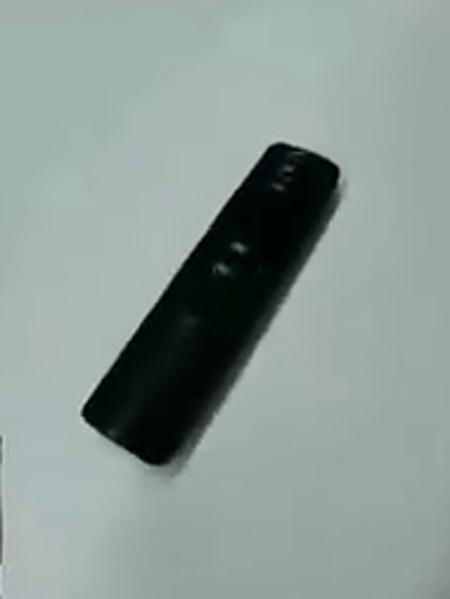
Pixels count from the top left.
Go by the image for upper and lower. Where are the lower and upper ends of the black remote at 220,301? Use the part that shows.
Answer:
124,449 and 314,151
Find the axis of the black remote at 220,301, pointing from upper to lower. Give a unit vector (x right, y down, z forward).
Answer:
(-0.51, 0.80, -0.31)
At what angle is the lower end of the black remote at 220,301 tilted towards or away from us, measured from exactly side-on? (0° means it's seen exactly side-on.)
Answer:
Towards by 20 degrees.
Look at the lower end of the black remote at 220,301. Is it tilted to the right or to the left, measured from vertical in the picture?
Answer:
Left.
